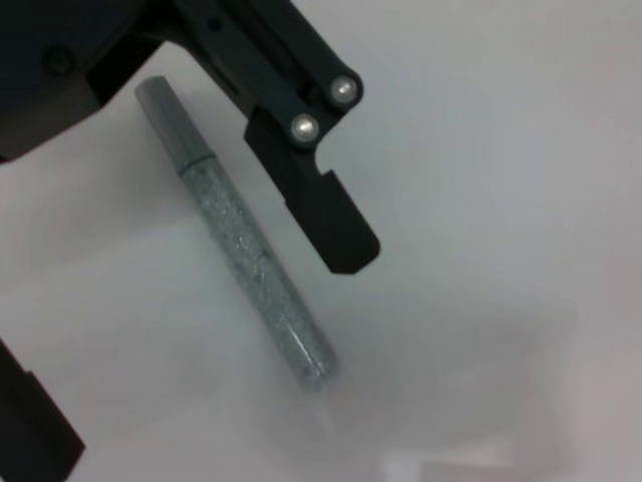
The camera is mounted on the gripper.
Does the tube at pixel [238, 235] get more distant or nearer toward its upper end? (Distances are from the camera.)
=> more distant
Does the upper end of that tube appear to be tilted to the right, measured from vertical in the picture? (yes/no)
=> no
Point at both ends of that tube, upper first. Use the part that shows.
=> [146, 78] and [323, 383]
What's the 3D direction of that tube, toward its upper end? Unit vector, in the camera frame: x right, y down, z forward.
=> [-0.51, -0.85, 0.13]
